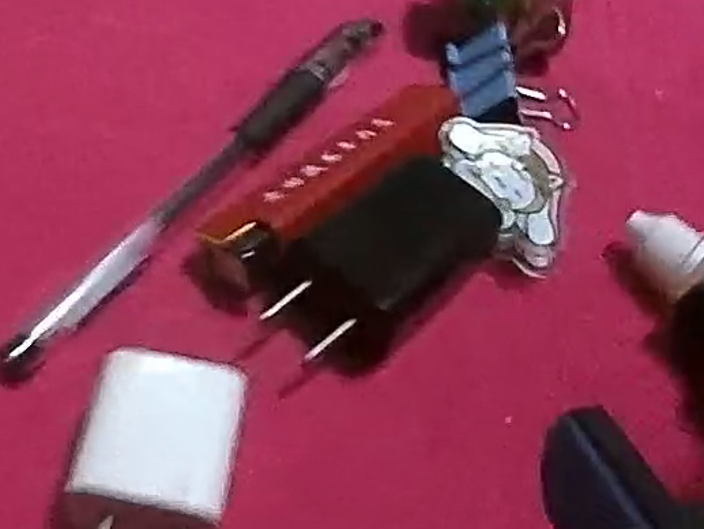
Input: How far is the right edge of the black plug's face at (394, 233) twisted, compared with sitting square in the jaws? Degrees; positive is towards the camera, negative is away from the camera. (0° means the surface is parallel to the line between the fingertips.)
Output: -4
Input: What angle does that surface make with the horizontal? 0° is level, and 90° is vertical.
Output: 3°
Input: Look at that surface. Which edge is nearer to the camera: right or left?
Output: left
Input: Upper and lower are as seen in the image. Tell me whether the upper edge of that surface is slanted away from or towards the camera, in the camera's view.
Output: away
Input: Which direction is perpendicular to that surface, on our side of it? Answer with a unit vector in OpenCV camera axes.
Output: x=0.20, y=-0.57, z=-0.80
